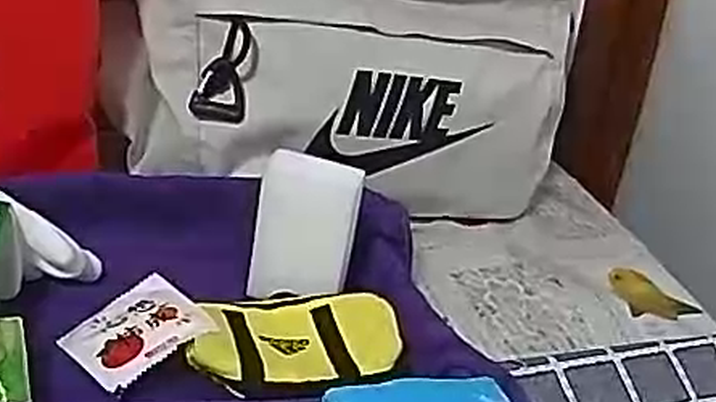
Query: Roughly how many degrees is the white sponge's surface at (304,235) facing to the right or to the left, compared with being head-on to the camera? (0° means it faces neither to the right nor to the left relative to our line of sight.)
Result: to the left by 11 deg
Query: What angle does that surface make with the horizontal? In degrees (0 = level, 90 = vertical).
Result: 83 deg
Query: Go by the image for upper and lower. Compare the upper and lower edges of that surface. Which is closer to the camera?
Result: the upper edge
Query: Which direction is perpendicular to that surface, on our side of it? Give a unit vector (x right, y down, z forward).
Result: (-0.13, 0.32, -0.94)
